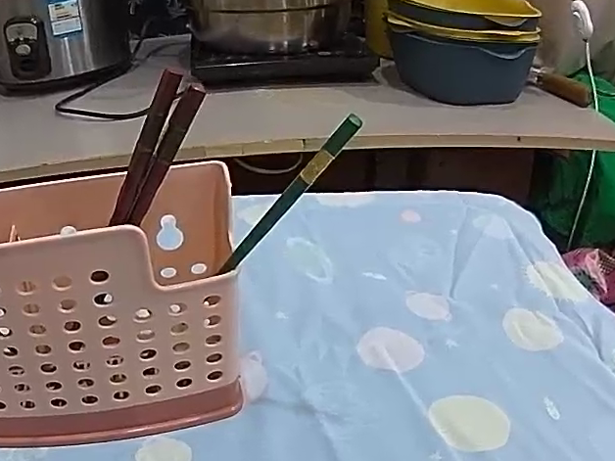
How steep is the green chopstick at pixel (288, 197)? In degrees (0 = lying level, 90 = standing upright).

55 degrees

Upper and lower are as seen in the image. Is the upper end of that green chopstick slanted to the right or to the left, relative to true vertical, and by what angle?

33 degrees right

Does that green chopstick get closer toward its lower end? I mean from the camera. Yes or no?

no

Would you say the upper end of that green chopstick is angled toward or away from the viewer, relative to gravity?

toward

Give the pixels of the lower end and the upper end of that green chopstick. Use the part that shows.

(219, 277) and (358, 117)

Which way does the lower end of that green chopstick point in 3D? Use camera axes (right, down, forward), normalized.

(-0.56, 0.59, 0.58)

